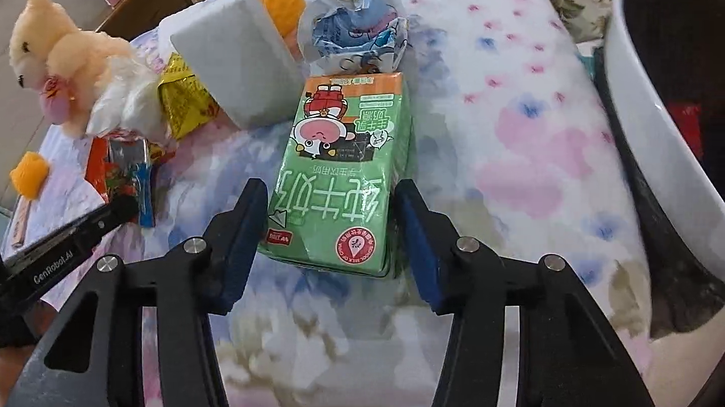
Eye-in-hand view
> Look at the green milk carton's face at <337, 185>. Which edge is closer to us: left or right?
right
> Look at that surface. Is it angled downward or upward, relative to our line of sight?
up
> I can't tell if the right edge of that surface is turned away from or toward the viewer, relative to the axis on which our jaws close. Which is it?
toward
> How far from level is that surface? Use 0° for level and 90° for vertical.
5°
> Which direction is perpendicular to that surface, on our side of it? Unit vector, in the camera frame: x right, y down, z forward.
x=-0.26, y=-0.29, z=-0.92
